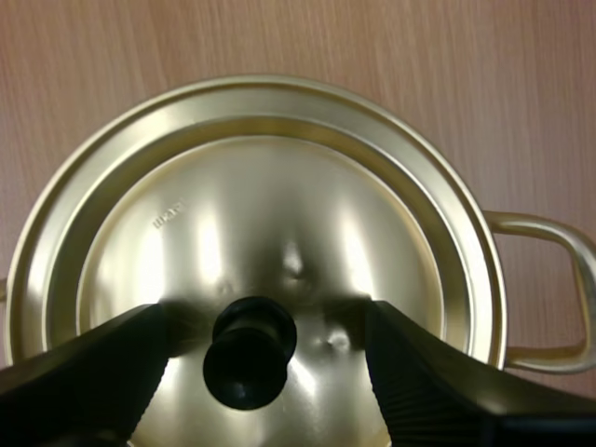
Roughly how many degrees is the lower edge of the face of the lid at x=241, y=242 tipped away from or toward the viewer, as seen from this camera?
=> Away by 5 degrees
